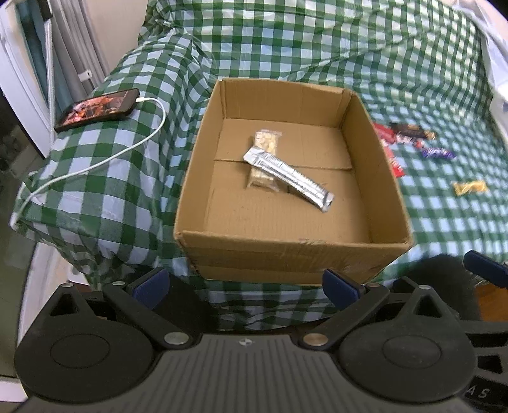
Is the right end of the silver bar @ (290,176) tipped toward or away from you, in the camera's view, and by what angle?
toward me by 2 degrees
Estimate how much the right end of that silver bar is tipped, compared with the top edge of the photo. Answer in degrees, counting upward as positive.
-33
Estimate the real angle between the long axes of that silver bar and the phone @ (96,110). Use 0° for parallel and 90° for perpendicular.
44 degrees
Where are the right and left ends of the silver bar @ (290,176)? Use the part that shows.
(332,203) and (247,149)
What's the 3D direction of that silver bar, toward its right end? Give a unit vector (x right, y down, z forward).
(0.83, 0.54, -0.09)
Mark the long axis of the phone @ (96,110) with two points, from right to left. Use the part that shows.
(140,99) and (53,124)
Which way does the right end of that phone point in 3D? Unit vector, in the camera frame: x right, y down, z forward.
(0.97, -0.14, 0.18)
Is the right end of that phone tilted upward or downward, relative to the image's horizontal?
upward
